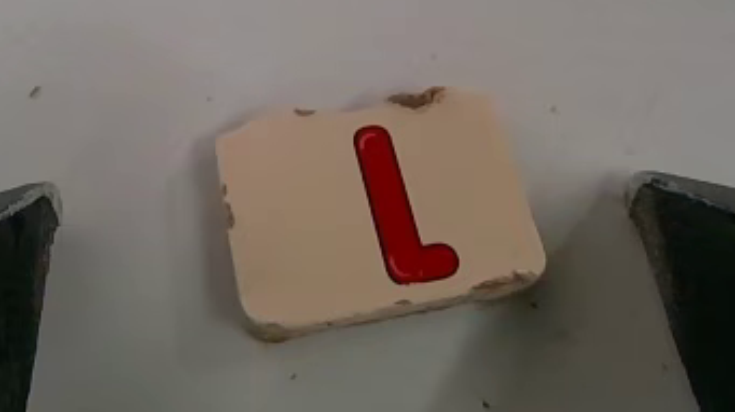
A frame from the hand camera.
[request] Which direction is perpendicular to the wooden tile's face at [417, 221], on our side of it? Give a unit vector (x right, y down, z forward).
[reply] (0.04, -0.40, -0.92)
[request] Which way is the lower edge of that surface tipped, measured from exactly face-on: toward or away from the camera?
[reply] toward the camera
